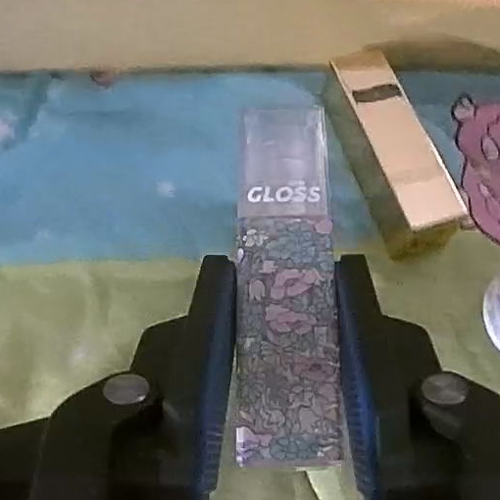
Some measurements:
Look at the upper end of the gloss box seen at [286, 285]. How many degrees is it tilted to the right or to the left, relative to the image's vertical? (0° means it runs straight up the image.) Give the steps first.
Ends: upper [281, 100]; lower [291, 470]
Result: left by 2 deg

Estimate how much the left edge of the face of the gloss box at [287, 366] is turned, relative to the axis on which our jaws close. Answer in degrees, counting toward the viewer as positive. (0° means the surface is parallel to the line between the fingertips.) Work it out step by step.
Normal (right, down, forward): (-0.02, -0.27, -0.96)
Line between the fingertips: (1.00, 0.01, -0.05)
Result: 1

